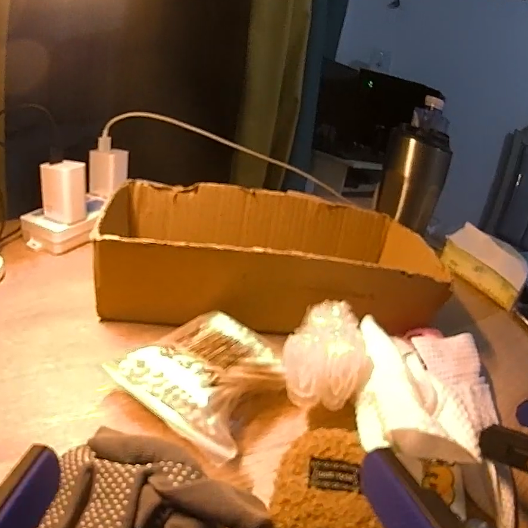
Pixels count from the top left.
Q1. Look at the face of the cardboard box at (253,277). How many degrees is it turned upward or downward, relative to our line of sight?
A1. down by 39°

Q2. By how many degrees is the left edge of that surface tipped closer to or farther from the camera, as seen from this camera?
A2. closer by 6°

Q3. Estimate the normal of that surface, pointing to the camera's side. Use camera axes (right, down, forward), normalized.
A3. (0.10, 0.60, -0.80)

